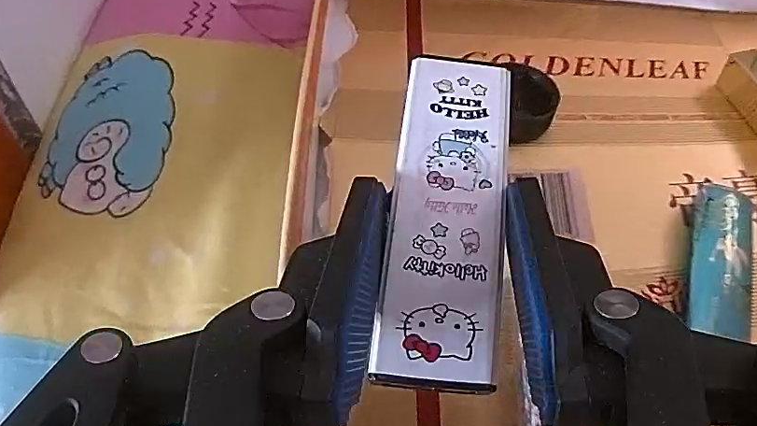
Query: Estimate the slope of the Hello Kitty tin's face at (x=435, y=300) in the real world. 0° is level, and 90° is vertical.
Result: 10°
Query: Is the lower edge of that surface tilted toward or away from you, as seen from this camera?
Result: Toward
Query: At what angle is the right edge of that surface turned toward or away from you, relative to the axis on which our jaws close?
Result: Away by 2°
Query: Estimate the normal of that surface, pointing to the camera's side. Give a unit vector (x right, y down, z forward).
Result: (-0.05, -0.32, -0.95)
